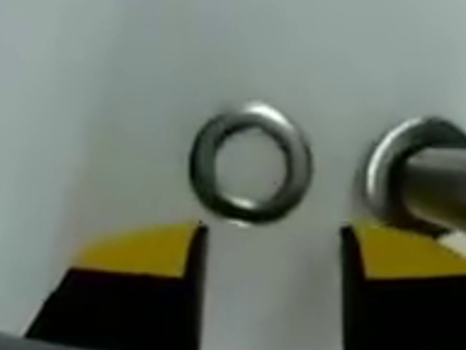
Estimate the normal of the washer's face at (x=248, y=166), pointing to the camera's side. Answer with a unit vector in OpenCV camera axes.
(-0.02, 0.08, -1.00)
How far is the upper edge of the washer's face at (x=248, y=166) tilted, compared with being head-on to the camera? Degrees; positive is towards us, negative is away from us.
4
